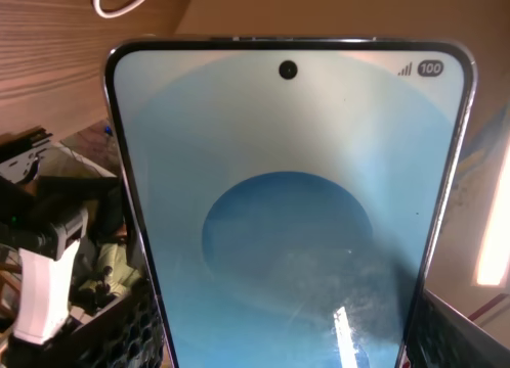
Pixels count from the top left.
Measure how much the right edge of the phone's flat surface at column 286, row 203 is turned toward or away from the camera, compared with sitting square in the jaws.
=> 0 degrees.
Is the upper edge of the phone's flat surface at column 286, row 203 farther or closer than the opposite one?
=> Closer.
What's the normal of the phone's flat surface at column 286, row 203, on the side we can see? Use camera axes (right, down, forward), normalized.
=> x=-0.09, y=0.43, z=-0.90
